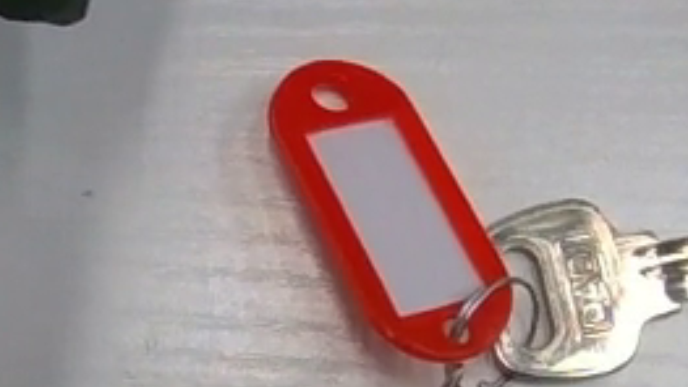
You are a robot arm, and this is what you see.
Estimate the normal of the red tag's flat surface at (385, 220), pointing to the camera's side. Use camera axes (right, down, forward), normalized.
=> x=0.09, y=-0.42, z=-0.90
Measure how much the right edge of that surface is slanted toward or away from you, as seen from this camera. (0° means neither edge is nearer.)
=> away by 8°
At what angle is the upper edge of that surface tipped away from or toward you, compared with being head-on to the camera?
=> away by 24°
